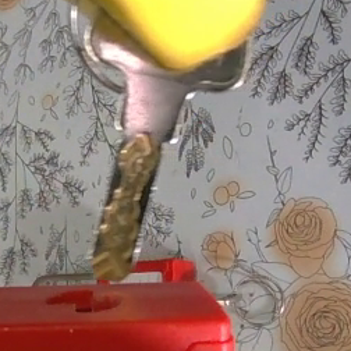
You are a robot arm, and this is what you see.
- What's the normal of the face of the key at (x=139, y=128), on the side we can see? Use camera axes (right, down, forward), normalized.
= x=0.12, y=-0.08, z=-0.99
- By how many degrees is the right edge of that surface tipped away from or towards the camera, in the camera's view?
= 3 deg away
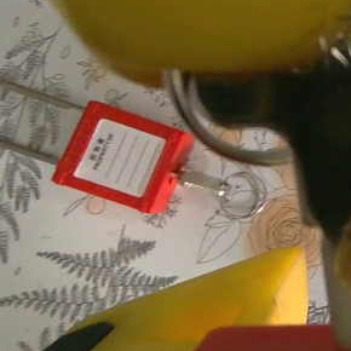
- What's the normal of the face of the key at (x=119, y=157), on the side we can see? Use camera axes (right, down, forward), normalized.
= x=-0.27, y=-0.02, z=-0.96
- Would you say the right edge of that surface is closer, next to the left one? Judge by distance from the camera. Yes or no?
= yes
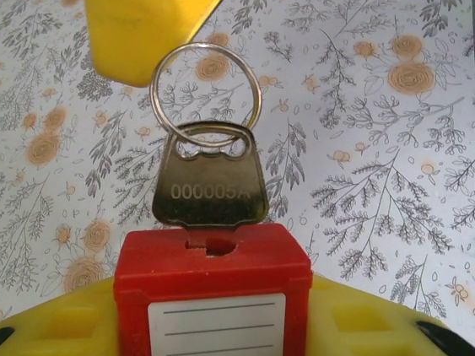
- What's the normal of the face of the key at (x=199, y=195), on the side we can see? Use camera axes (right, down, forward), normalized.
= x=0.02, y=-0.03, z=-1.00
